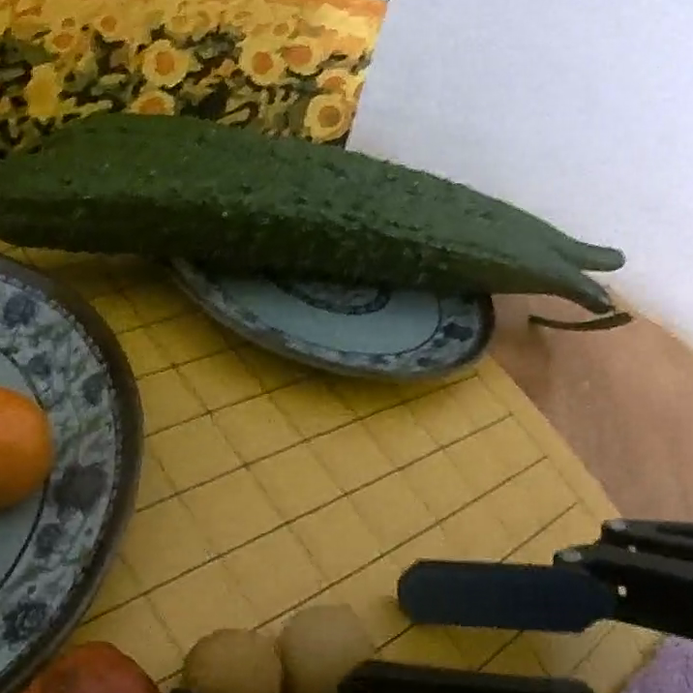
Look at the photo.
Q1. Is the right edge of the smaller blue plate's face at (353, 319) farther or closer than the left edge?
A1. Farther.

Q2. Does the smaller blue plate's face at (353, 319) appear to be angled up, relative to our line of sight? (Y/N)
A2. Y

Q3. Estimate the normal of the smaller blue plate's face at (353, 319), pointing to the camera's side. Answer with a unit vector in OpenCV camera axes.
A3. (0.33, -0.72, -0.61)

